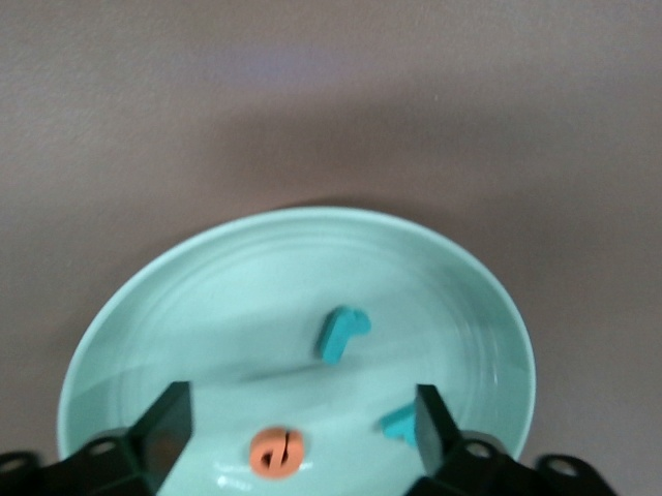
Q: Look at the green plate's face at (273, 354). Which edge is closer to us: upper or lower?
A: The upper edge
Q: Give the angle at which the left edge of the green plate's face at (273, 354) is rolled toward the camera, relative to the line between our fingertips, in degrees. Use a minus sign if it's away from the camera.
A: 8
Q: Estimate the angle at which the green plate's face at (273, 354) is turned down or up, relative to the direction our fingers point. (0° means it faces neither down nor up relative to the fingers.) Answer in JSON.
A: {"direction": "down", "degrees": 12}
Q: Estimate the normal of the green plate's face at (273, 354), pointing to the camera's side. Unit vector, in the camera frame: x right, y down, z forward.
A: x=0.14, y=0.32, z=-0.94
